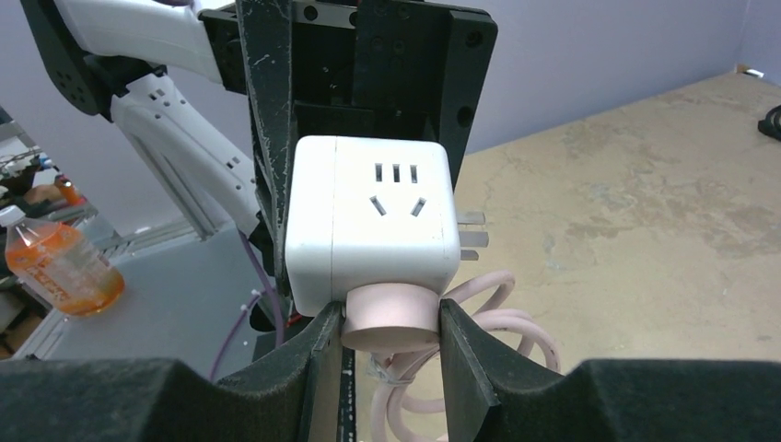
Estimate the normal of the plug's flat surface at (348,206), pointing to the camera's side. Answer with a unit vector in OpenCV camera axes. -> (0.14, -0.45, -0.88)
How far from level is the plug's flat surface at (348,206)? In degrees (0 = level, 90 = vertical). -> 37 deg
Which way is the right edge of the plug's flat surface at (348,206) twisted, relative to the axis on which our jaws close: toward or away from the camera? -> away from the camera
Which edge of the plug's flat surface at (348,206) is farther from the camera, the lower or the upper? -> the upper edge
